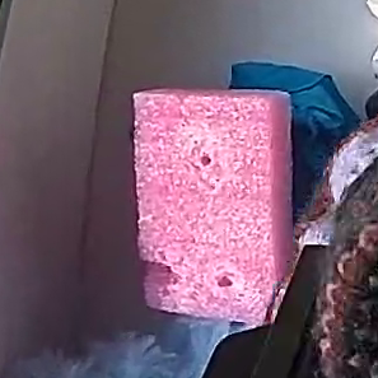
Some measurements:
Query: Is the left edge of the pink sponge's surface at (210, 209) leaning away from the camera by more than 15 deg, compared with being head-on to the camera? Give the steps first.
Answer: Normal (right, down, forward): (-0.43, 0.17, -0.89)
Result: yes
